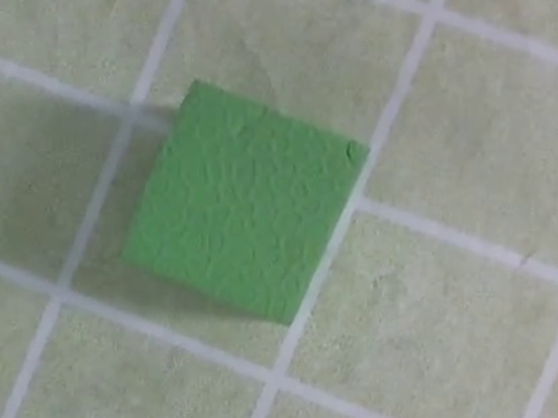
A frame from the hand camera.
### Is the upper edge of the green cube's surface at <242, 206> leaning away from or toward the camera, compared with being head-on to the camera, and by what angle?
6° away

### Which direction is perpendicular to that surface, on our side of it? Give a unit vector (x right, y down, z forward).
(0.05, -0.11, -0.99)

